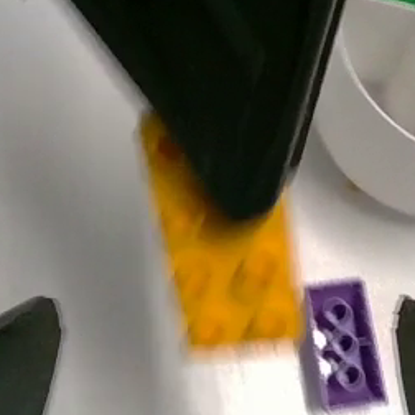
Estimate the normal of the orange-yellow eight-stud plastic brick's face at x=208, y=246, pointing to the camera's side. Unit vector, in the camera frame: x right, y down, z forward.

x=-0.01, y=0.16, z=-0.99

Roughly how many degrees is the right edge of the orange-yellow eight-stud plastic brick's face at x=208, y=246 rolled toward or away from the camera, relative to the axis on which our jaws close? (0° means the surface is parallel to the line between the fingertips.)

away by 4°

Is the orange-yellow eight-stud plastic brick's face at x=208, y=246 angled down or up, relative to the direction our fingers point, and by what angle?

up by 39°

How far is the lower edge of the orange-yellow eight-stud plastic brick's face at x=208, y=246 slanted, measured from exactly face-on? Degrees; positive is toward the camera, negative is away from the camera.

-13

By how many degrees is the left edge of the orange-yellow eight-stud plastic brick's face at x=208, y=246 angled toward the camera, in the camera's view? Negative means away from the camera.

0

